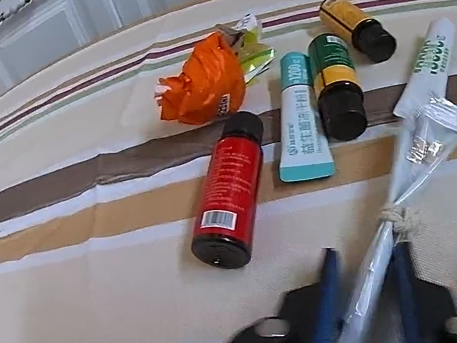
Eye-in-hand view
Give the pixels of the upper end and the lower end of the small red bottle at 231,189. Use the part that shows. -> 248,112 and 218,267
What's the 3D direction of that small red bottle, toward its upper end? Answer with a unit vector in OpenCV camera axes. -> x=0.17, y=-0.75, z=0.64
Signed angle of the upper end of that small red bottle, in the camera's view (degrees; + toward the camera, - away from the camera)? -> -39
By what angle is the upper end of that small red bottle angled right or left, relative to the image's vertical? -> Right by 11 degrees
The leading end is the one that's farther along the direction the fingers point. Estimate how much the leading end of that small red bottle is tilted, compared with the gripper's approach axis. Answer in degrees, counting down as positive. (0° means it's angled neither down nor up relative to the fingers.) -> -33
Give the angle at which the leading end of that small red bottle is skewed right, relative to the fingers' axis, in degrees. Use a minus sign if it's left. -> -5
